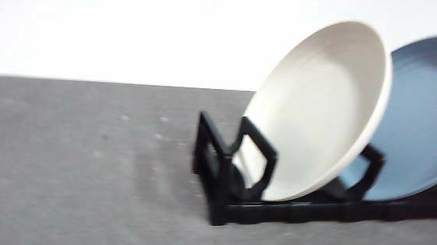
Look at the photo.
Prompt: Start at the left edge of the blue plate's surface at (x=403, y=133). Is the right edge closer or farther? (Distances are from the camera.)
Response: closer

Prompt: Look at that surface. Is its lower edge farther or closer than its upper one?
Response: closer

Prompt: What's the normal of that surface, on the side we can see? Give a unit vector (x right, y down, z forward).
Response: [-0.74, -0.52, -0.43]

